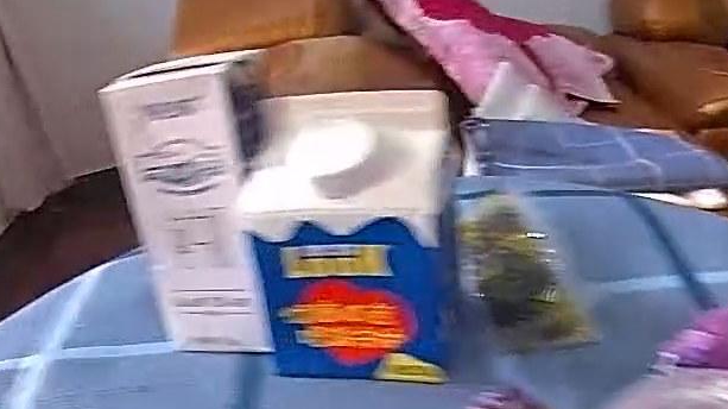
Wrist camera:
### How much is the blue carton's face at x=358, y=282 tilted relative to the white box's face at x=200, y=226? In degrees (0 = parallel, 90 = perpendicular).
8°

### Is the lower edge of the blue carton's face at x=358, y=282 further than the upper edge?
yes

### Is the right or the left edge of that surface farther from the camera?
left

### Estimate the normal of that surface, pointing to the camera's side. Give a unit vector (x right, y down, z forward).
x=-0.20, y=0.35, z=-0.91

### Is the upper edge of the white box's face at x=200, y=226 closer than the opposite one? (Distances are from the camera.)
yes

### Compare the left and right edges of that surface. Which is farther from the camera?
left

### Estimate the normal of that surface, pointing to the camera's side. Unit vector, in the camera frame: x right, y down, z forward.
x=-0.34, y=0.33, z=-0.88

